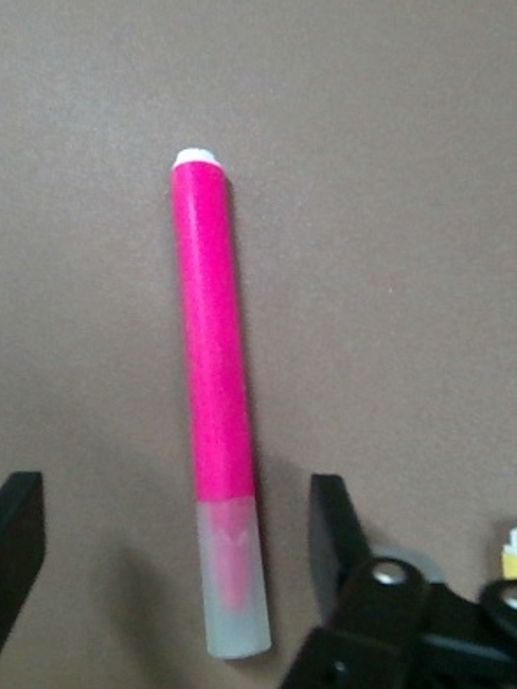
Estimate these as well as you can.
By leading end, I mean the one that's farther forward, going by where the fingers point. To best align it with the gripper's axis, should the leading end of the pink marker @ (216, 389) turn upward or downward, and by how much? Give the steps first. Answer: Ends: upper (195, 149); lower (239, 657)
Axis, lower to upper (right, down, forward): (-0.10, -0.98, 0.17)
Fingers: (-0.06, -0.19, 0.98)
Result: turn it down by 69°
